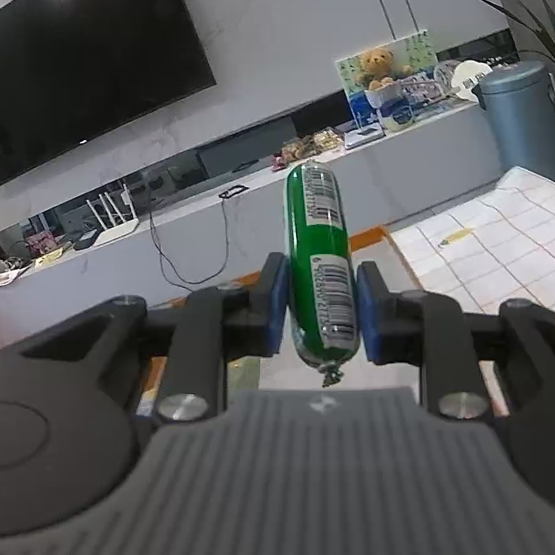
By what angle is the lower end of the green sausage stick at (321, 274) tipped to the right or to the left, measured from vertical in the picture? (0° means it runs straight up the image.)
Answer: 6° right
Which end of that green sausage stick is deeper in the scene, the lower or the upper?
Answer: upper
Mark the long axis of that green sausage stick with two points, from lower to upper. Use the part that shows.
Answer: (334, 385) and (310, 162)
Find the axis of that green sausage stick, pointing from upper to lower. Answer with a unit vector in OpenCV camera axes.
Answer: x=0.03, y=0.82, z=-0.57
